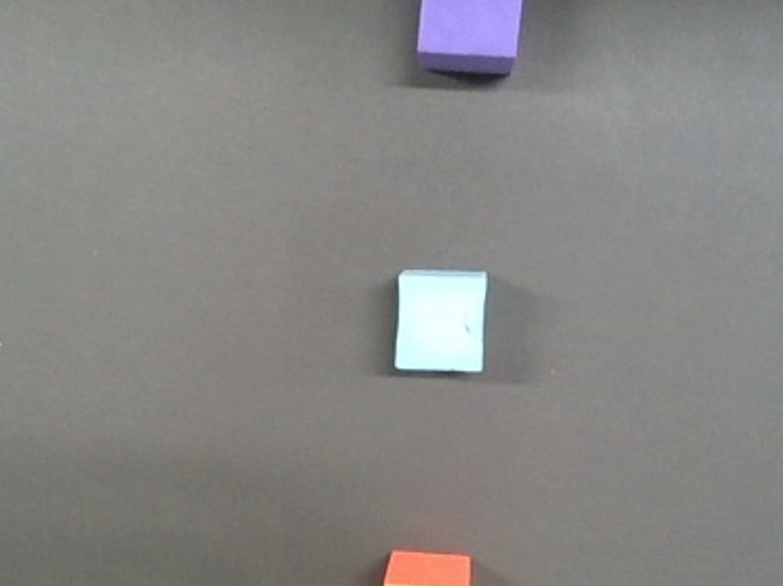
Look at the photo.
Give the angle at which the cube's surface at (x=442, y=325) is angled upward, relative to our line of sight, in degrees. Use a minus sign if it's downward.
-2
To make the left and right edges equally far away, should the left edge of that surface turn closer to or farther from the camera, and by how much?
0°
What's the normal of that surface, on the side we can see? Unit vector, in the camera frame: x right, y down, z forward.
x=-0.05, y=-0.01, z=-1.00
